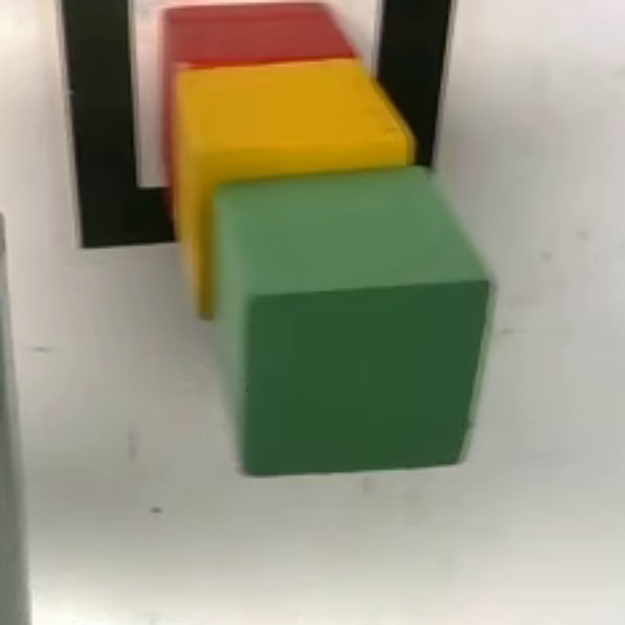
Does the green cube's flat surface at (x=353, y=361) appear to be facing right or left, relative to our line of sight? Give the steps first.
Normal (right, down, forward): x=0.19, y=0.56, z=-0.81
Result: Right
